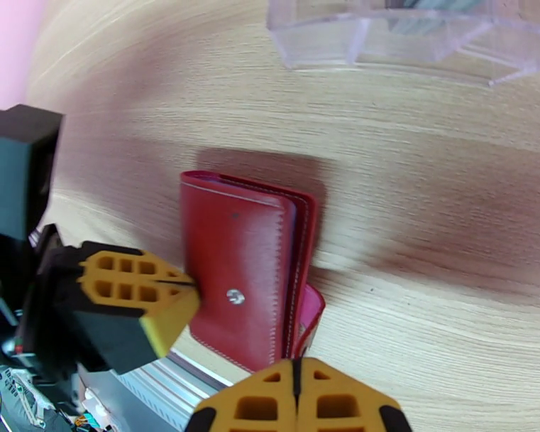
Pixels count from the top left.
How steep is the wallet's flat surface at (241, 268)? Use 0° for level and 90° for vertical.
5°.
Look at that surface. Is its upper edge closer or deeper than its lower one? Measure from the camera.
Closer.
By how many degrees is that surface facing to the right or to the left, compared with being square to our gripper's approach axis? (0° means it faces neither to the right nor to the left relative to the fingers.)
Left by 31°.
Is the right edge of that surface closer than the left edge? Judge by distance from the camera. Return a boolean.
True
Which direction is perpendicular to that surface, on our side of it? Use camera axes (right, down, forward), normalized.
(-0.58, 0.19, -0.80)
